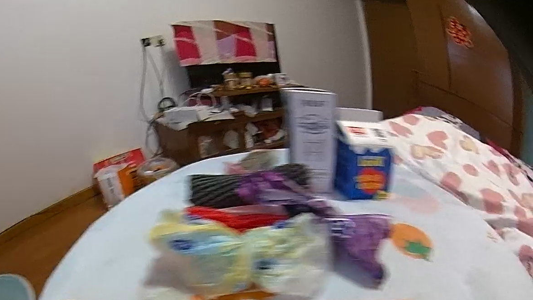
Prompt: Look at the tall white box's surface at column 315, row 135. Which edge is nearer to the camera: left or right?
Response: the left edge

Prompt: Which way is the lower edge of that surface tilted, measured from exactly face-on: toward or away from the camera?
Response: away from the camera

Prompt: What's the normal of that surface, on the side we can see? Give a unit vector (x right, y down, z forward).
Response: (0.15, 0.29, -0.95)

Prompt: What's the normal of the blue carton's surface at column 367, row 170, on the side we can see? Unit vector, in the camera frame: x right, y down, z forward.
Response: (0.28, 0.26, -0.92)

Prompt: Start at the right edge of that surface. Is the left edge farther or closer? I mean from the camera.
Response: closer

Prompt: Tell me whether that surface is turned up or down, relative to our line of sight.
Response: down

